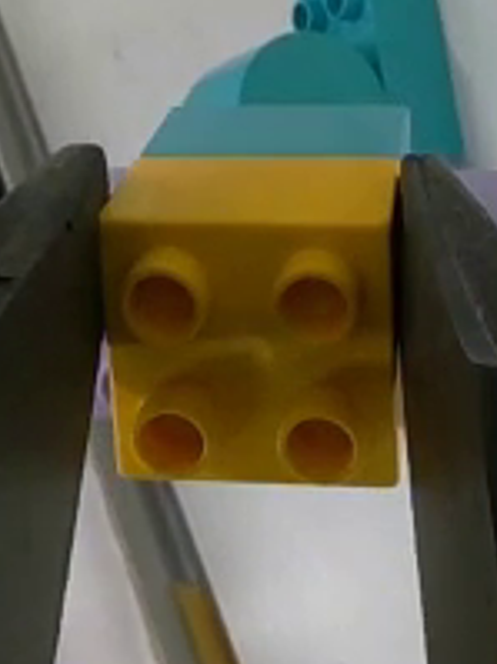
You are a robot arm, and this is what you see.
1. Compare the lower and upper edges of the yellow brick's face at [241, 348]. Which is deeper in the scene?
the lower edge
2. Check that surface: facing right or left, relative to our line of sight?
left
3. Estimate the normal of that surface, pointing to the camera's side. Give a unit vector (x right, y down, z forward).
(-0.15, 0.46, -0.88)
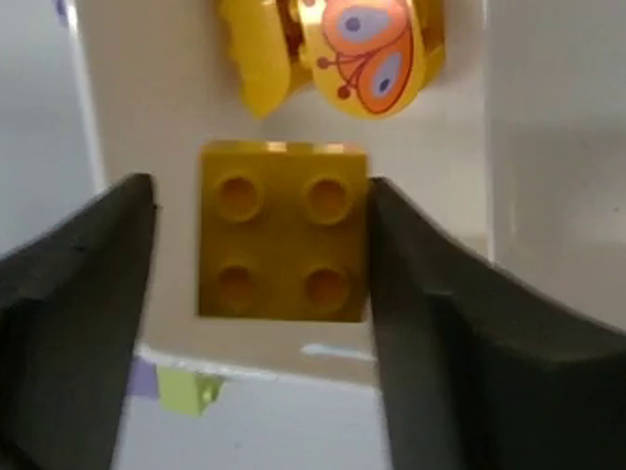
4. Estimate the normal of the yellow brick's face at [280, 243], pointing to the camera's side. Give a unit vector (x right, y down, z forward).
(-0.01, 0.18, -0.98)
